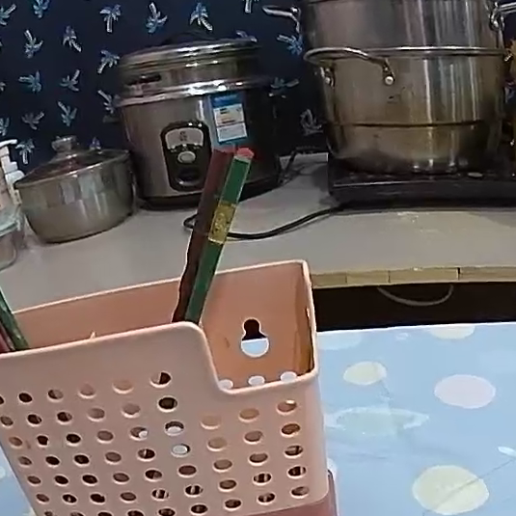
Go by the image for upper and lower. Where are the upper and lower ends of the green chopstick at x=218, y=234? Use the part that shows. x=246, y=148 and x=190, y=321
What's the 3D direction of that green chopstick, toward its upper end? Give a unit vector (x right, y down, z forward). [0.31, -0.88, -0.37]
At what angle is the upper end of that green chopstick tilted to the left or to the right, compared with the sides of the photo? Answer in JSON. {"direction": "right", "degrees": 18}
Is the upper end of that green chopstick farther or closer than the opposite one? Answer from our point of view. Closer.
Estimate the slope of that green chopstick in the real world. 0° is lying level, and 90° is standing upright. 63°.
